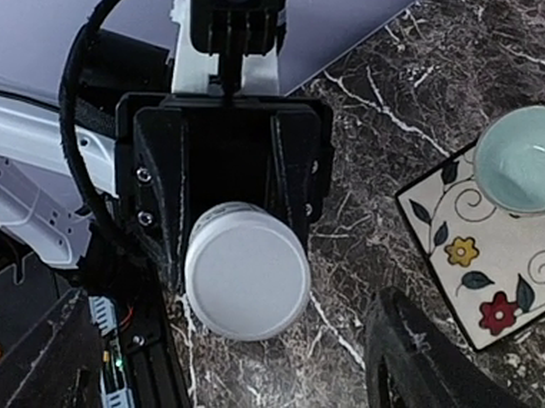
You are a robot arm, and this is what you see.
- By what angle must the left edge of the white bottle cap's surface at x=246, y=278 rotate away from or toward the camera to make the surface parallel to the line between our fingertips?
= Turn it toward the camera by 6°
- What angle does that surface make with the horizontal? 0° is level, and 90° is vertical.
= 36°
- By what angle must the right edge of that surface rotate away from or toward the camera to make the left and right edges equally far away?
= Turn it away from the camera by 4°
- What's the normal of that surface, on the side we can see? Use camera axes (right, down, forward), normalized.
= (-0.03, -0.08, -1.00)
